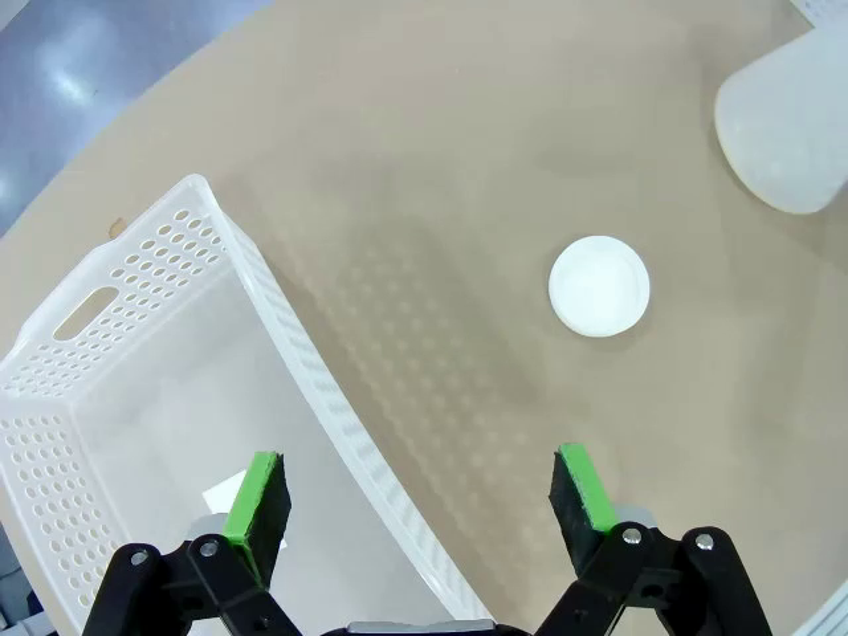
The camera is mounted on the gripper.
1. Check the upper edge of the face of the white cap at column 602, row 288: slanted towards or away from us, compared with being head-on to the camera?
away from us
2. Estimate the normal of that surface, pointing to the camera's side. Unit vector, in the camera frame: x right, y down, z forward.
(-0.03, -0.17, -0.98)
